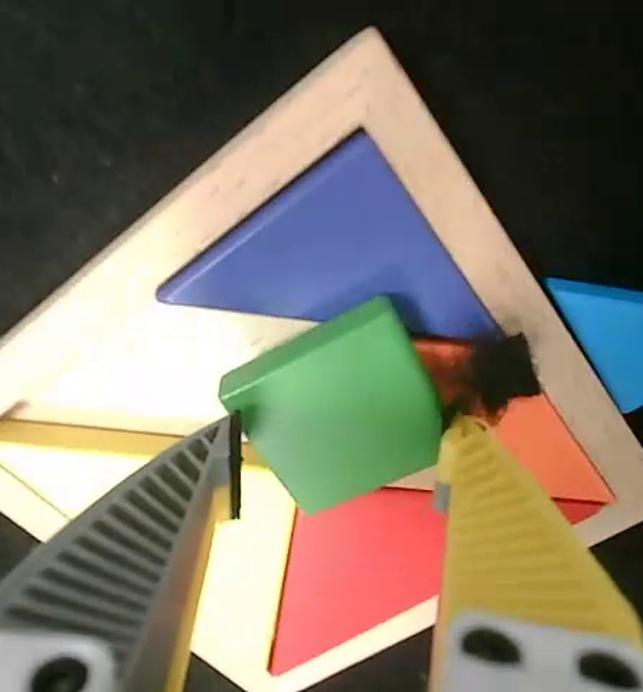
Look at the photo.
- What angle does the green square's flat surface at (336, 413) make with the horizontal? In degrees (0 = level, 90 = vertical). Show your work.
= Normal (right, down, forward): x=0.11, y=0.46, z=-0.88
Up: x=0.05, y=0.44, z=-0.90
Result: 4°.
